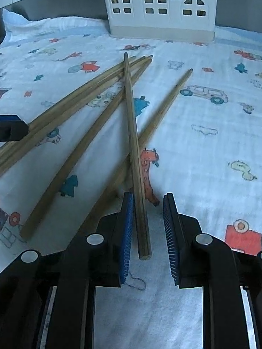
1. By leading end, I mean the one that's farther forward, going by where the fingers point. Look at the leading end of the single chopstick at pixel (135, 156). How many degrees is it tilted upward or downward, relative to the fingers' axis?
34 deg up
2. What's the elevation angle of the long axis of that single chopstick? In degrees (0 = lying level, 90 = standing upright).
2 deg
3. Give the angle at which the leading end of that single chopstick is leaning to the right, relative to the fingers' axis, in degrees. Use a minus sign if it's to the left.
-7
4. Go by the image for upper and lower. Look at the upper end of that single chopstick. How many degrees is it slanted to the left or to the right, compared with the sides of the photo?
6 deg left
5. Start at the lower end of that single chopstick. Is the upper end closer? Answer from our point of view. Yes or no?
No
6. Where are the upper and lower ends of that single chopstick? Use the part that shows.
(125, 52) and (146, 259)
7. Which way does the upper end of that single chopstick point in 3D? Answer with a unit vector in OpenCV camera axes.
[-0.07, -0.83, 0.56]
